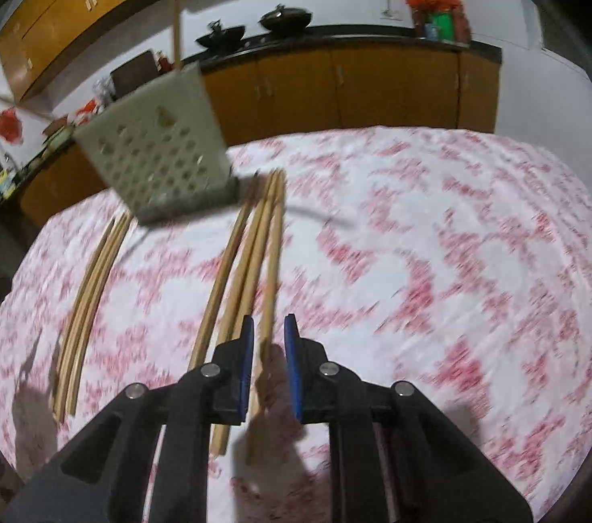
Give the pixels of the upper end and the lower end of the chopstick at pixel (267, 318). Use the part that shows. (284, 171) and (248, 462)
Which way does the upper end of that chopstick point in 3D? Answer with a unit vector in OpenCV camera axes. x=0.04, y=-0.79, z=0.61
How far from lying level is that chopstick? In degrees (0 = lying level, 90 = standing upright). 1°.
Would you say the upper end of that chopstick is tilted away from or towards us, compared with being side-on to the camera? Away.
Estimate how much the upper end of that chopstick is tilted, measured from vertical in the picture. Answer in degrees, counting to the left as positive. -7
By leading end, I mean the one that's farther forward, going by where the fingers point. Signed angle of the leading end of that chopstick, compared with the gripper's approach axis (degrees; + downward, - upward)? -38
